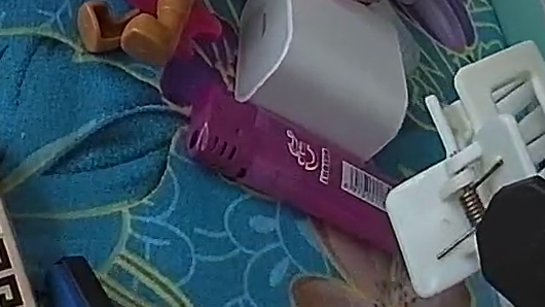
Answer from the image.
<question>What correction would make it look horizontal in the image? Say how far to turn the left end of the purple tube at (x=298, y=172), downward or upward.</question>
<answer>Turn it 29 degrees down</answer>
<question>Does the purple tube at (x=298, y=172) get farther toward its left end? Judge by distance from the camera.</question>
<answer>Nope</answer>
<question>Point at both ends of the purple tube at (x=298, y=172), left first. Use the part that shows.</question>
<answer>(x=188, y=113) and (x=404, y=233)</answer>
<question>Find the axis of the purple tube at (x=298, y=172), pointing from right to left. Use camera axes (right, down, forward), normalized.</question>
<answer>[-0.82, -0.42, -0.40]</answer>
